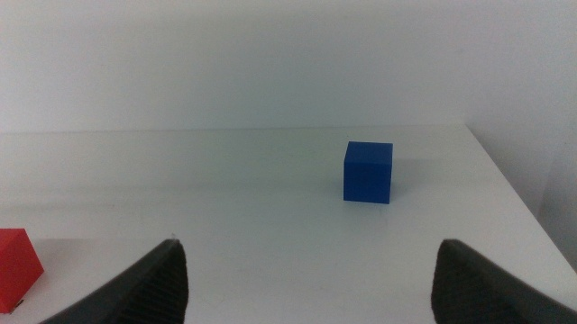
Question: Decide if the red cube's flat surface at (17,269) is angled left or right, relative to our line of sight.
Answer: right

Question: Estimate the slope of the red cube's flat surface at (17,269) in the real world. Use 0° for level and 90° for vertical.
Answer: 88 degrees

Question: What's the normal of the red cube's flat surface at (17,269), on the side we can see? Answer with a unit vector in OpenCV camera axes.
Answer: (0.99, 0.04, -0.10)

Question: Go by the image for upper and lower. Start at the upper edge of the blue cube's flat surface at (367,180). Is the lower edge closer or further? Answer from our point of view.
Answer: further

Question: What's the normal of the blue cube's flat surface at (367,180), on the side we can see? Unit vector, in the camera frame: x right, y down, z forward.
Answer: (-0.20, 0.54, -0.82)

